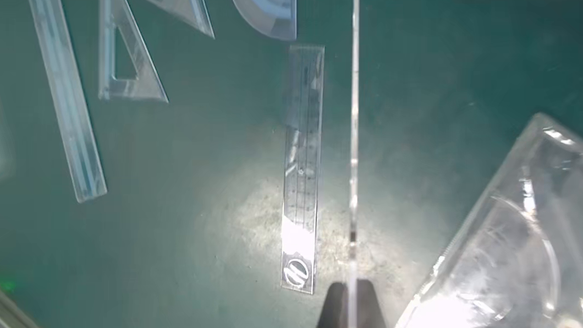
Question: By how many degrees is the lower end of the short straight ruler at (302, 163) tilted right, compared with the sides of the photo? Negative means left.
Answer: -3

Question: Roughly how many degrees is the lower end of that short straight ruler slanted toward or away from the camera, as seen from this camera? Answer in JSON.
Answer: {"direction": "away", "degrees": 12}

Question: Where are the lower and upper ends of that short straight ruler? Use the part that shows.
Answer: (296, 293) and (308, 45)

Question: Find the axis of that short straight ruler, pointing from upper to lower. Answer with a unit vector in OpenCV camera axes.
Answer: (-0.04, 0.98, 0.20)

